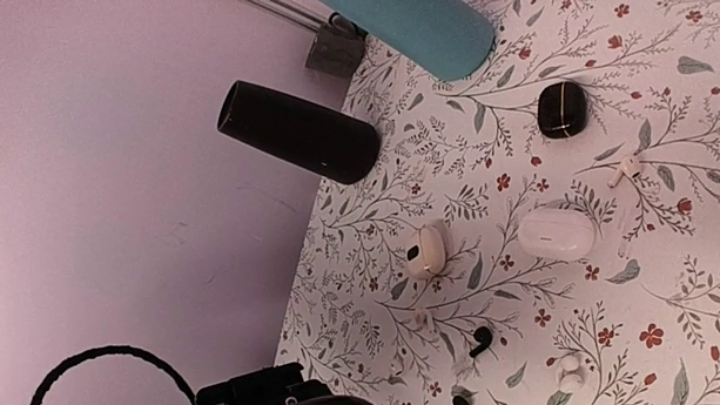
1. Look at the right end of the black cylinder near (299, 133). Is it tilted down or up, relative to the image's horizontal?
Down
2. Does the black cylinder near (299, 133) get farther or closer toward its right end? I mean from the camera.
Farther
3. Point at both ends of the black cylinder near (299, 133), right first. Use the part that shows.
(373, 165) and (223, 103)
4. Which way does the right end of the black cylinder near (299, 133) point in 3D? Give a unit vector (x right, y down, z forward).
(0.82, 0.32, 0.48)
